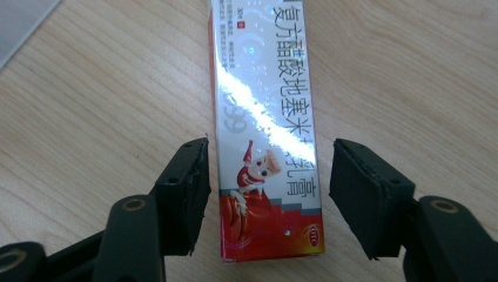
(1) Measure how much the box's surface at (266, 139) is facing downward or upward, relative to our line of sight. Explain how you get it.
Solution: Normal (right, down, forward): x=0.04, y=-0.13, z=-0.99
Result: Up by 8 degrees
